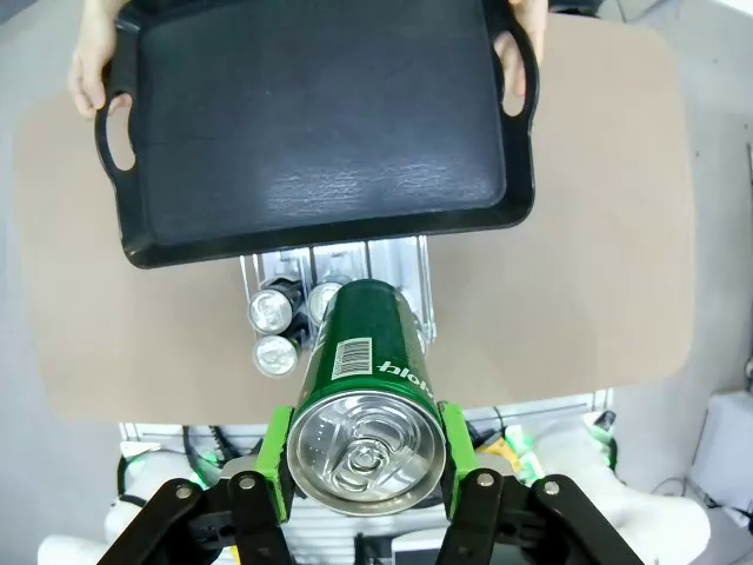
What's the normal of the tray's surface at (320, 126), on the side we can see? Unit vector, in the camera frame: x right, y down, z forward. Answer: (-0.01, 0.19, -0.98)
